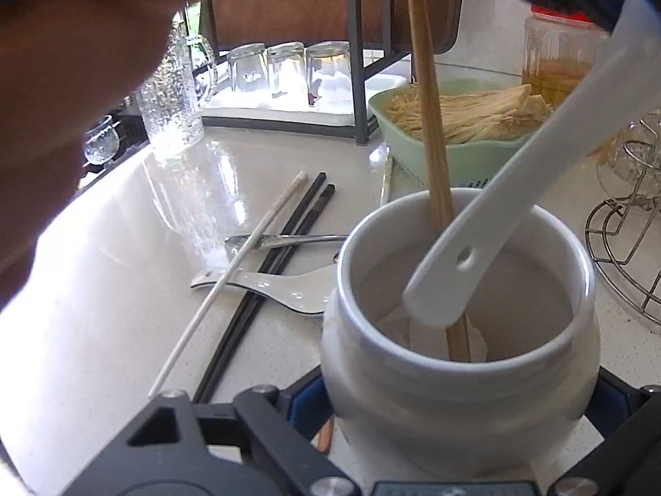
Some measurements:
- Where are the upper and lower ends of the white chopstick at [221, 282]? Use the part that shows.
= [305, 173] and [150, 398]
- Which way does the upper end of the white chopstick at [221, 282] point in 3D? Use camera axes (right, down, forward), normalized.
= x=0.40, y=-0.67, z=0.62
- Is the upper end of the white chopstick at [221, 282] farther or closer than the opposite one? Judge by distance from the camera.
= farther
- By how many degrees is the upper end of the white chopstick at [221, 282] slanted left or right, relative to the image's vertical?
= 35° right
